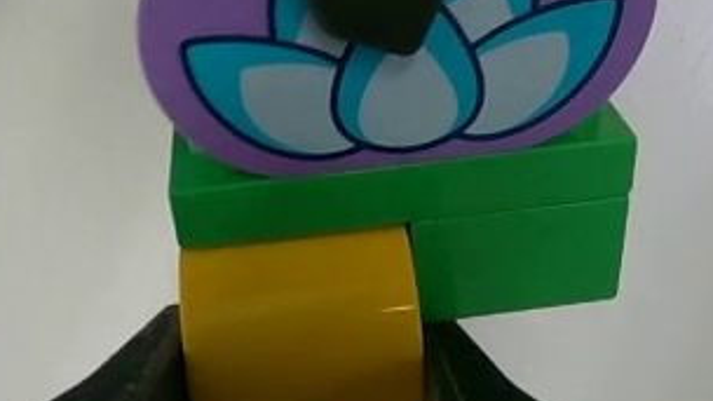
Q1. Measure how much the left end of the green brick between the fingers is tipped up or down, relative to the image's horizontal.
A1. 7 degrees down

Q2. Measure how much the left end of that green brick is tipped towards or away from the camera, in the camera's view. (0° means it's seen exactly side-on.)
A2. 3 degrees towards the camera

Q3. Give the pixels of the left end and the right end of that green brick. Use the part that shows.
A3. (172, 219) and (638, 166)

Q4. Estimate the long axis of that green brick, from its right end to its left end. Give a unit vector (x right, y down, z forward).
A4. x=-0.99, y=0.11, z=0.00

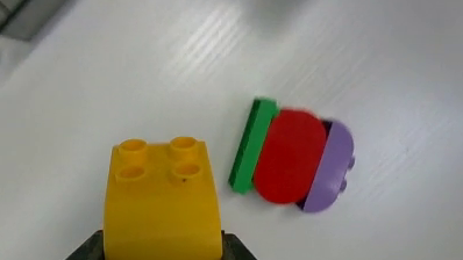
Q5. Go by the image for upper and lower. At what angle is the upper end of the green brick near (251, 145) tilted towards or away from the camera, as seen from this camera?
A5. 2 degrees away from the camera

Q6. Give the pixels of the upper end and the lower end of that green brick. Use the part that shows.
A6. (265, 97) and (236, 192)

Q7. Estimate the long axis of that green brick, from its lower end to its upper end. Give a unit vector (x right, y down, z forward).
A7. x=0.29, y=-0.96, z=0.06

